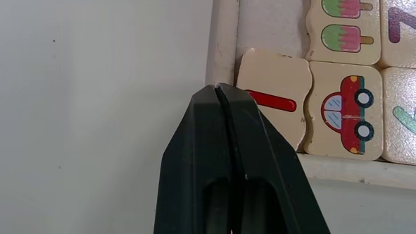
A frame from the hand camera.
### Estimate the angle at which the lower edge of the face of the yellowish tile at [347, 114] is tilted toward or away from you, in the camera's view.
toward me by 4°

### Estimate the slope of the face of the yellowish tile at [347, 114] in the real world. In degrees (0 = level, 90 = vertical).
1°

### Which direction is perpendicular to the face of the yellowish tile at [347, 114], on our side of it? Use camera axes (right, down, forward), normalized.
(0.00, -0.03, -1.00)

